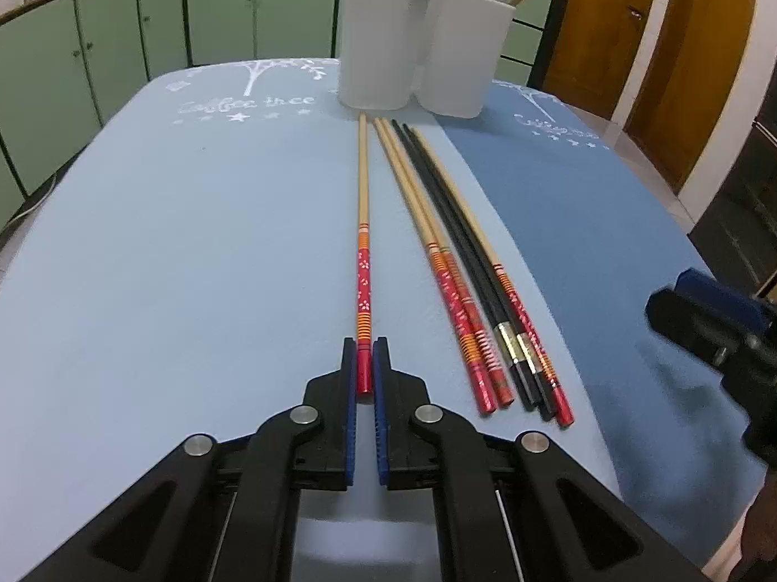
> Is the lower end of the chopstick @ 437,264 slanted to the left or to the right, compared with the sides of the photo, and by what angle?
22° right
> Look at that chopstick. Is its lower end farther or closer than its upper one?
closer
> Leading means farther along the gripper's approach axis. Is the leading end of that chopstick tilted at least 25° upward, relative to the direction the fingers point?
yes
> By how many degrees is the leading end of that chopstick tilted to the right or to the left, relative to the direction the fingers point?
11° left
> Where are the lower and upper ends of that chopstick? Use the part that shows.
490,412 and 374,118
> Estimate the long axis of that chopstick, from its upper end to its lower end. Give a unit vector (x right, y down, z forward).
x=0.21, y=0.80, z=-0.56
